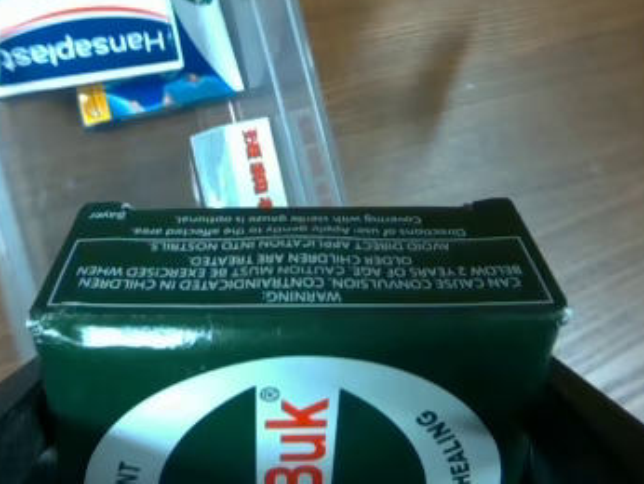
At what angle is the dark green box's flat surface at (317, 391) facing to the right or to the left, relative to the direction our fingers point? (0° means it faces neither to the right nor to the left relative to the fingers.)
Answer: 2° to the right
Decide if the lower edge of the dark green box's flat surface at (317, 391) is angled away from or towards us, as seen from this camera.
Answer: away from us
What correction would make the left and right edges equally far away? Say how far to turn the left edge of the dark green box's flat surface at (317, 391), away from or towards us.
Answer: turn it 4° away from us
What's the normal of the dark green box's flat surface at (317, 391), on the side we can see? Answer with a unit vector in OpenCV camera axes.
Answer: (0.06, 0.51, -0.86)
